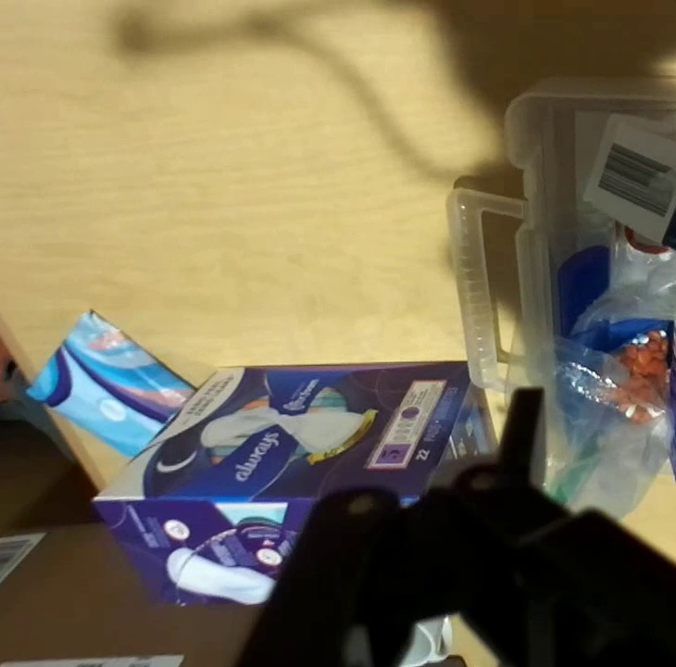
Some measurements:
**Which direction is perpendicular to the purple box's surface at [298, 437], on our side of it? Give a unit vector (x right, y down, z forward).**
(-0.27, -0.85, -0.45)

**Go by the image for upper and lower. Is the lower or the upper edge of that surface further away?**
upper

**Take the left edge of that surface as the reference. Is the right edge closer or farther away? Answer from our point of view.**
closer

